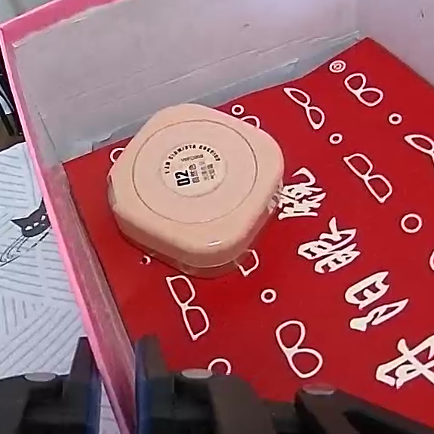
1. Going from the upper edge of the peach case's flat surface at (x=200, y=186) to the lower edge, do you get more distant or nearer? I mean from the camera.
nearer
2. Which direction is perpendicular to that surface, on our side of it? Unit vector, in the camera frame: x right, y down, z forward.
(-0.03, -0.51, -0.86)
